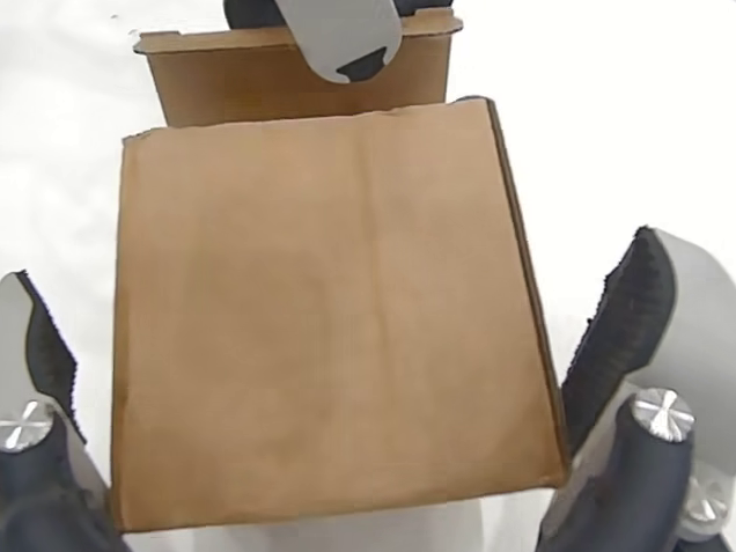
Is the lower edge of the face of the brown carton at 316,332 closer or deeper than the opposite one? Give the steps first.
Normal (right, down, forward): [0.04, -0.40, -0.91]
Result: closer
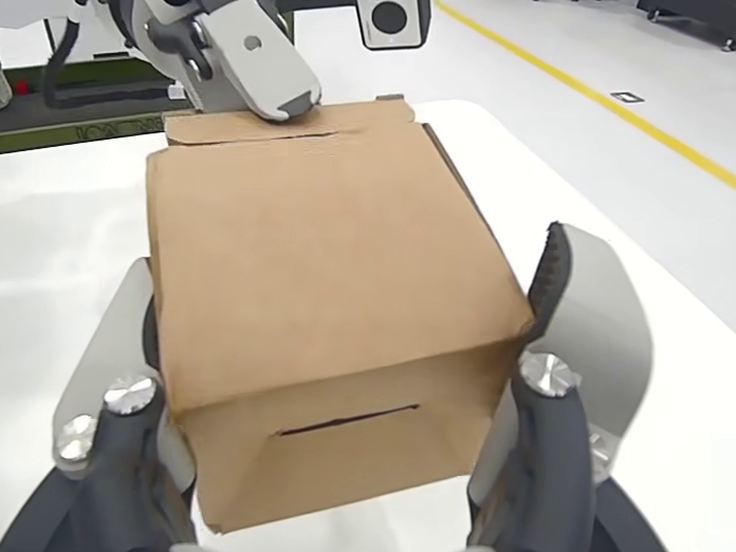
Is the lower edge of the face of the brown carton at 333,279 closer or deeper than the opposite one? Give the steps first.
Normal (right, down, forward): [0.08, -0.54, -0.84]
Result: closer
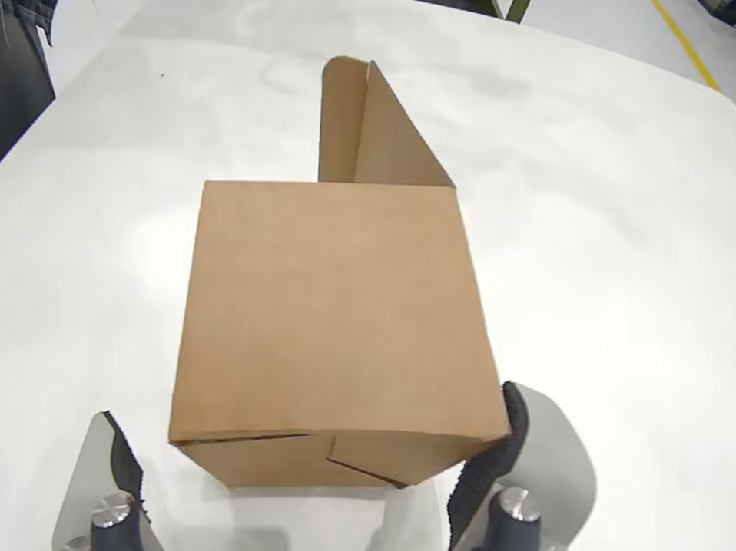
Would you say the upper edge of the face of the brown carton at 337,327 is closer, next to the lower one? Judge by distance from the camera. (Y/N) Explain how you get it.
Normal (right, down, forward): [0.14, -0.60, -0.79]
Result: N
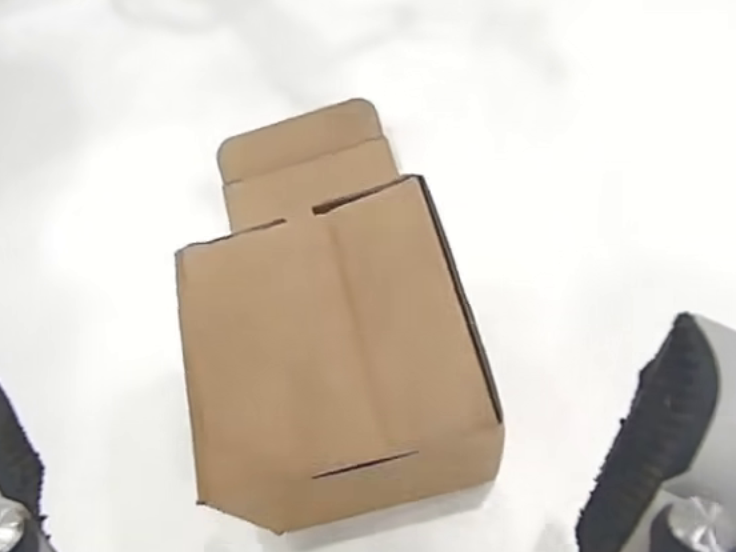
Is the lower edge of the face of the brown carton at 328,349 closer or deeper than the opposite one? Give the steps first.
Normal (right, down, forward): [-0.17, -0.43, -0.89]
Result: closer
